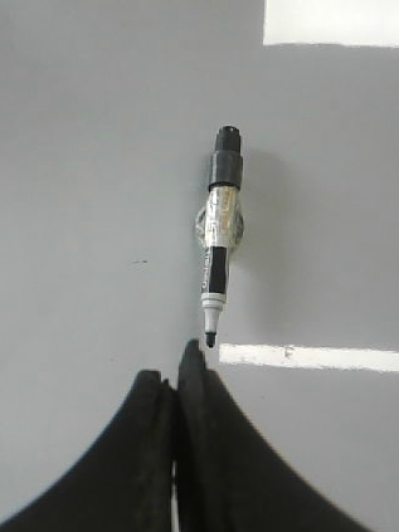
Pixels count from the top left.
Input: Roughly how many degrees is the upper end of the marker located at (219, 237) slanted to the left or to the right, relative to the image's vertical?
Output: To the right by 6°
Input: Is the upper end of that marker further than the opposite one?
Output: Yes
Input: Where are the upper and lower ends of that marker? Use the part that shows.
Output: (231, 126) and (209, 346)
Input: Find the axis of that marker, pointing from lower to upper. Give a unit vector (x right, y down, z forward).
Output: x=0.10, y=-0.95, z=0.30
